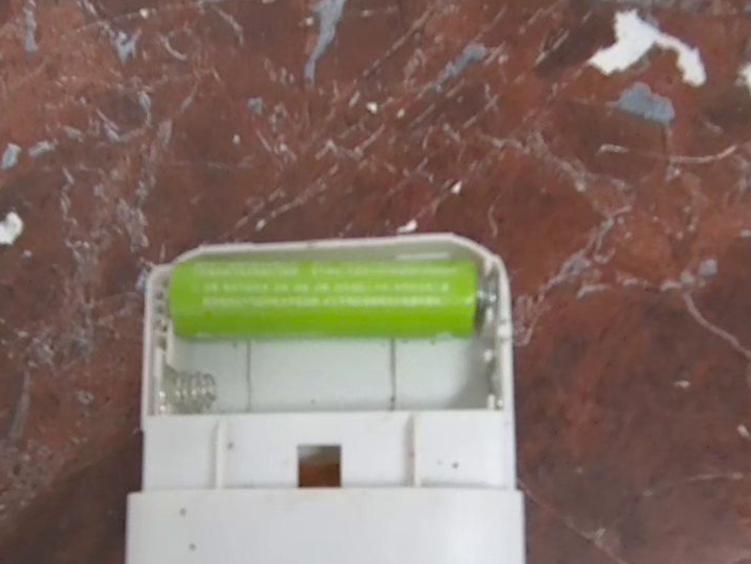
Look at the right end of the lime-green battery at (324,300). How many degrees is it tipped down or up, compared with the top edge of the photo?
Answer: 0 degrees
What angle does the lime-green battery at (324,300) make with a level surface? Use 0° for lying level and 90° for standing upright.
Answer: 3 degrees
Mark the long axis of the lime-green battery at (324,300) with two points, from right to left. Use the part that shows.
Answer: (480,300) and (168,300)
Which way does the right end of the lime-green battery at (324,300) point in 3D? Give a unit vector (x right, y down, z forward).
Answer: (1.00, 0.00, -0.03)
